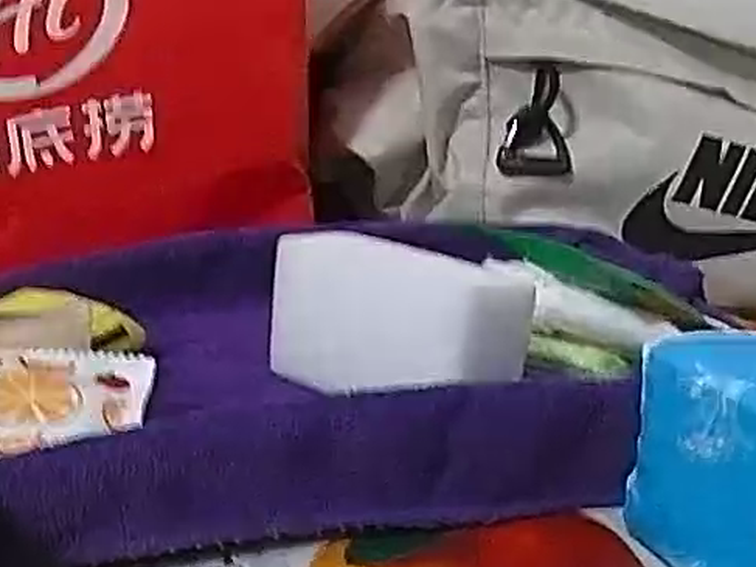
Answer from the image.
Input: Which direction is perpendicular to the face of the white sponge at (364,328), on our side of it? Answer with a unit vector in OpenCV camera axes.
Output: (-0.71, 0.03, -0.71)
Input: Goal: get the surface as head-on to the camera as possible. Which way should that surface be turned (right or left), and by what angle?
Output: turn it 46° right
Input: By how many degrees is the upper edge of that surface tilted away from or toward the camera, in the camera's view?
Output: 5° toward the camera
